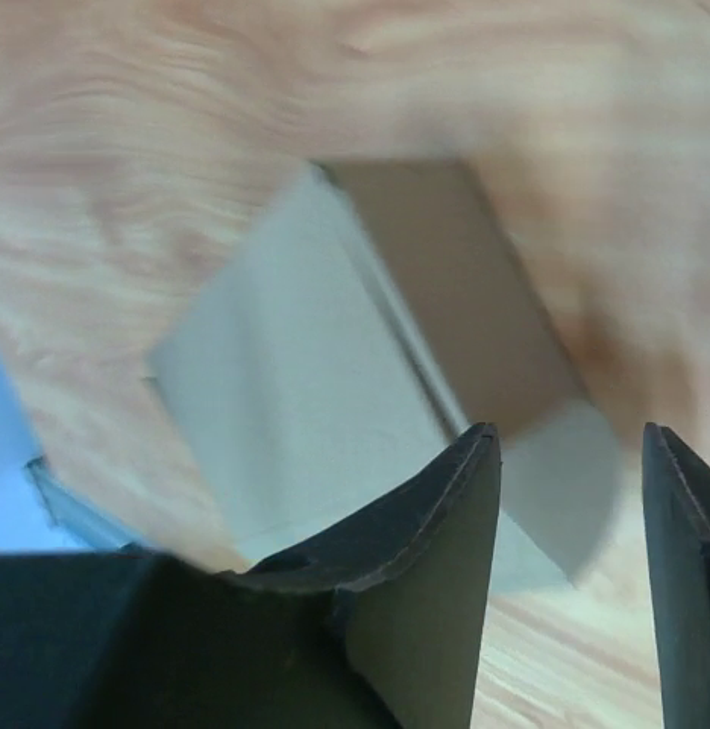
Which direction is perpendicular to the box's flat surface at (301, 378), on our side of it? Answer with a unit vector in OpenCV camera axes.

(-0.77, 0.32, -0.55)

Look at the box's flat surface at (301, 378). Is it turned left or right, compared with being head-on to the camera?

left

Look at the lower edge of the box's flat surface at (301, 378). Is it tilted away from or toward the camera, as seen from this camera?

away

